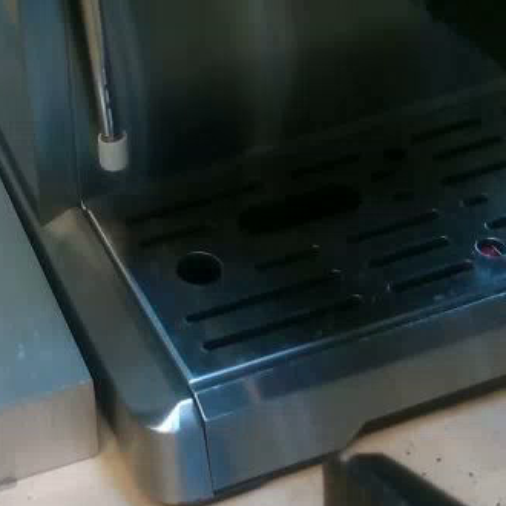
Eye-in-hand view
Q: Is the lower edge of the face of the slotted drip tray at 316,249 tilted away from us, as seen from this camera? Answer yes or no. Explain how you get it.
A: Normal (right, down, forward): x=0.06, y=-0.74, z=-0.67
Result: No
